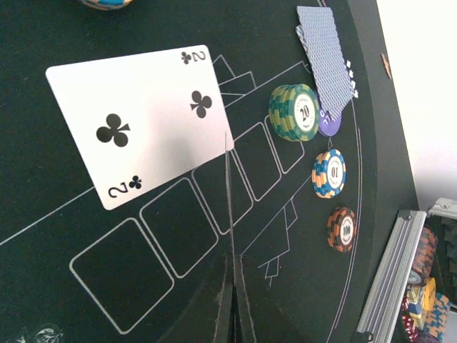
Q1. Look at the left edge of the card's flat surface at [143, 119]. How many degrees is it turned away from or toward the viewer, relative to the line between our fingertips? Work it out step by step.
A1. Normal (right, down, forward): x=0.68, y=0.00, z=-0.74
Line between the fingertips: x=1.00, y=-0.01, z=-0.01
Result: 43° toward

